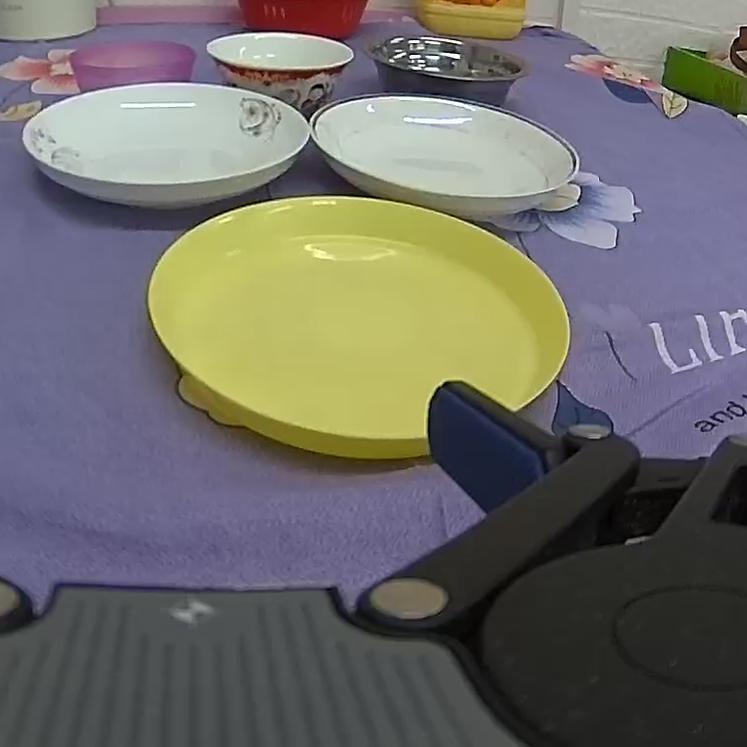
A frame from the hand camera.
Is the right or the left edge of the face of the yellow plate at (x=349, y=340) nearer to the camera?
The left edge
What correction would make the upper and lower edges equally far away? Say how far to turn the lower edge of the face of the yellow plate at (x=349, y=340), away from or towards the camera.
Turn it 54° away from the camera
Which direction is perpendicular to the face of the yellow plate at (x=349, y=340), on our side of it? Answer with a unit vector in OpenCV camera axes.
x=0.13, y=-0.77, z=-0.62
